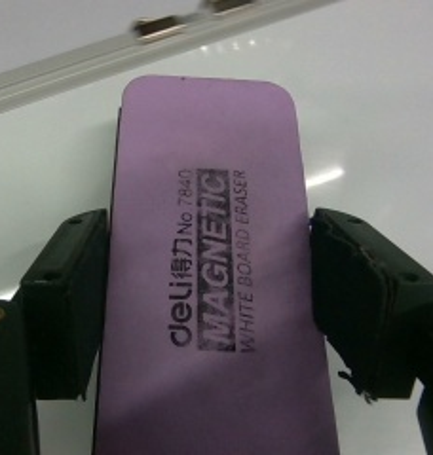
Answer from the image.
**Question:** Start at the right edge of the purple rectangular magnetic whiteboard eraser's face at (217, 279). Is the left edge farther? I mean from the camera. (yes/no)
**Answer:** no

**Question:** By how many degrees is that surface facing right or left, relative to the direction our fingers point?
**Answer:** right by 4°

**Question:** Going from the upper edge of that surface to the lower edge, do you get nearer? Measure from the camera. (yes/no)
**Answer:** yes

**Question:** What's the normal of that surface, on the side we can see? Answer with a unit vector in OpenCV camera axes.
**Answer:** (0.15, -0.40, -0.90)

